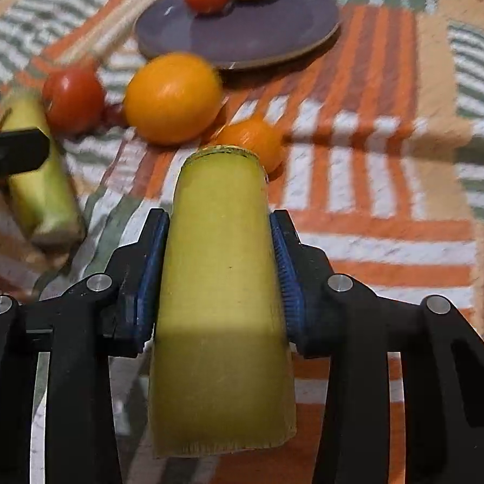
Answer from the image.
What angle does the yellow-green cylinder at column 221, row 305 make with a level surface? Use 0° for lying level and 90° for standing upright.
12°
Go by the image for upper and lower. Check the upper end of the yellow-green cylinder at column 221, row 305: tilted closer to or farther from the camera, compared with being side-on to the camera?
Farther
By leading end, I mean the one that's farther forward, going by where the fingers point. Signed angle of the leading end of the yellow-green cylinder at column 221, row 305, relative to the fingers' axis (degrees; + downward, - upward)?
-22
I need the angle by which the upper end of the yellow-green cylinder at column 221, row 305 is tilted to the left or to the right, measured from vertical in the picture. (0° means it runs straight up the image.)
0°
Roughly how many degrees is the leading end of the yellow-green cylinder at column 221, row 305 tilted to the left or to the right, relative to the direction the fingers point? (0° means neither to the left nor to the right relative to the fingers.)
Right by 1°
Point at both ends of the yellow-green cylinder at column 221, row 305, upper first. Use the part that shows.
column 221, row 146 and column 220, row 458
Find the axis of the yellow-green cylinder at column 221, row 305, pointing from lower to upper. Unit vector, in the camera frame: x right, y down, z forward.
x=-0.04, y=-0.81, z=0.58
